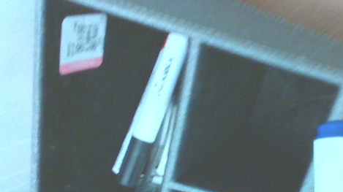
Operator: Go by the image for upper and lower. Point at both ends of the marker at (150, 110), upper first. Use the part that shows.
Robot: (180, 34) and (121, 184)
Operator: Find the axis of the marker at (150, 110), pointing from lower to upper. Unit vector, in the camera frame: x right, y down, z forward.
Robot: [0.38, -0.92, -0.08]
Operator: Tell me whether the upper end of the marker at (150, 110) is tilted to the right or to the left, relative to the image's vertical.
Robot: Right
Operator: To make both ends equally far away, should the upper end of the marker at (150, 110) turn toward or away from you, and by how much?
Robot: Turn it 7° away from me
